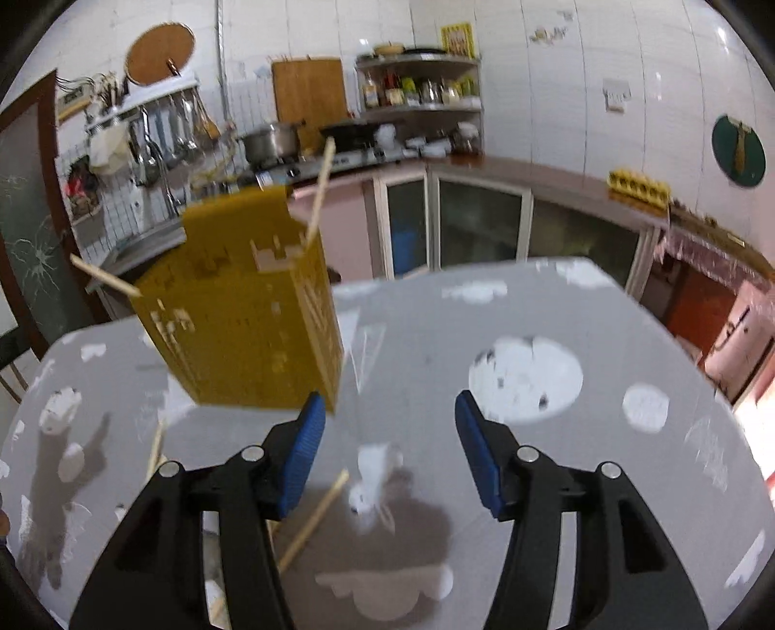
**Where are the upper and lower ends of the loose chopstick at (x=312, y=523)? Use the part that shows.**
(x=348, y=471) and (x=276, y=572)

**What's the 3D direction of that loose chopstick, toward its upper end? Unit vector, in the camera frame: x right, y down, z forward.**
x=0.45, y=-0.55, z=0.70

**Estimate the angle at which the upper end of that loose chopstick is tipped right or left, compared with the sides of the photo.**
Right by 35 degrees

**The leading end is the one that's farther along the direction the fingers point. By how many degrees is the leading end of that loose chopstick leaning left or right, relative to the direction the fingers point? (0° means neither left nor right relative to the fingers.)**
Right by 29 degrees

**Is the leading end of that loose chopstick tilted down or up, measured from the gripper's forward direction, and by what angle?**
Up by 24 degrees

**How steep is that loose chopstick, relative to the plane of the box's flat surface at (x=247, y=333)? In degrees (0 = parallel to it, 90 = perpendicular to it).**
63 degrees

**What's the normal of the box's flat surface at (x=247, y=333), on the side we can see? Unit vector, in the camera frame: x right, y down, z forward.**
x=0.00, y=0.59, z=-0.80

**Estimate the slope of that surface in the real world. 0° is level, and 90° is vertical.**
90 degrees

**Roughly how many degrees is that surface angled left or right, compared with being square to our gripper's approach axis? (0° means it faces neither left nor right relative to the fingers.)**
0 degrees

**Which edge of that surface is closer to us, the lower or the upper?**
The upper edge

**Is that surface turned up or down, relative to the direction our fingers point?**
Down

